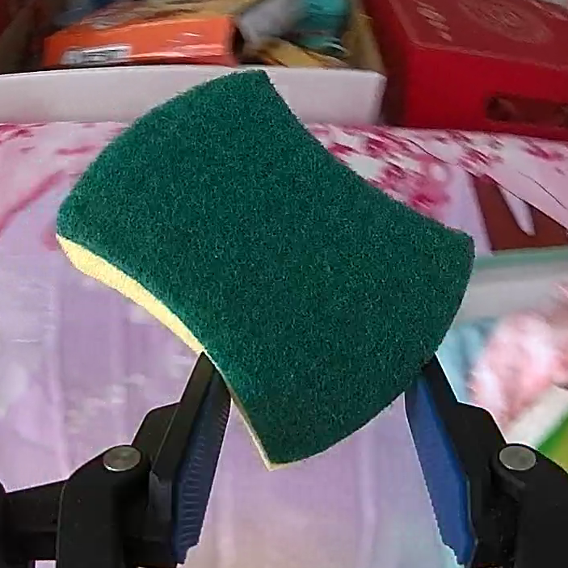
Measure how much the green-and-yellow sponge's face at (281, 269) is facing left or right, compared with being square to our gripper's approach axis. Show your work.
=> Normal (right, down, forward): (0.09, -0.31, -0.95)
Fingers: (0.04, -0.35, 0.94)
Result: 10 deg right
